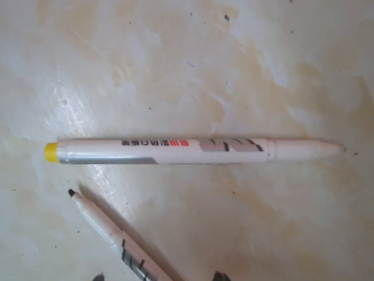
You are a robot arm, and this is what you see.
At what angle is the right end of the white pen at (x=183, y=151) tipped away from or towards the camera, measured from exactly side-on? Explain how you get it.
Ends: right (x=344, y=149); left (x=44, y=153)
Axis, left to right (right, down, forward): [1.00, -0.01, -0.01]
Result: towards by 2°
